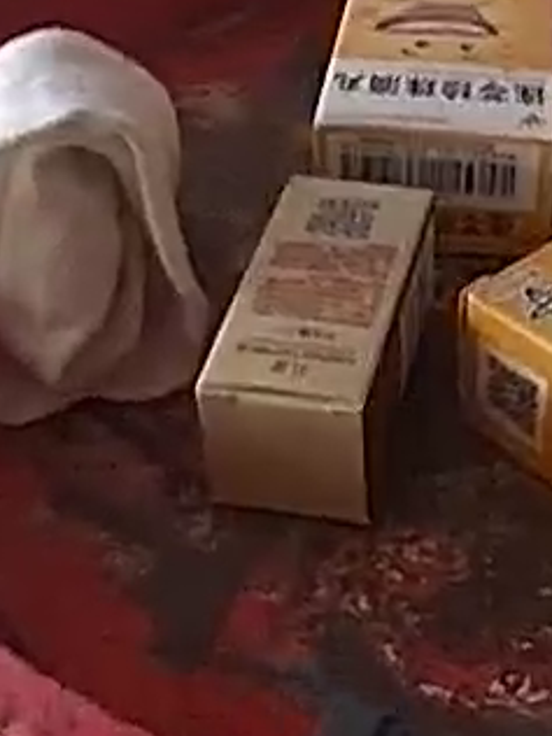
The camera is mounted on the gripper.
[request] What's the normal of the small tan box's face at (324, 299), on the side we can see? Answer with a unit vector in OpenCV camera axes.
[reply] x=-0.07, y=-0.75, z=-0.66
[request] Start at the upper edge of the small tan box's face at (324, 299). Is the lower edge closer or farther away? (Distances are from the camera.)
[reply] Closer
